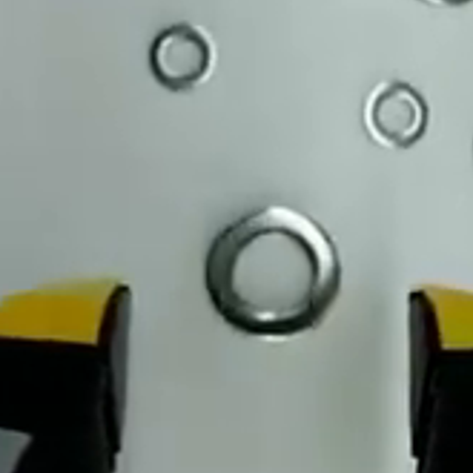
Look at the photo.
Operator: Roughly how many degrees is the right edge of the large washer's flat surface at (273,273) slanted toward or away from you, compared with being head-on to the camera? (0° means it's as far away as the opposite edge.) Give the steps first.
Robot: Normal (right, down, forward): [0.01, 0.02, -1.00]
Result: 4 deg away
